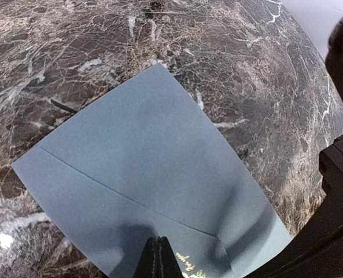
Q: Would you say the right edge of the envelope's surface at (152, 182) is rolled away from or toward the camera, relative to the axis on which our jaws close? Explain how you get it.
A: Normal (right, down, forward): [0.41, -0.25, -0.88]
Line between the fingertips: [1.00, -0.02, 0.08]
Result: away from the camera
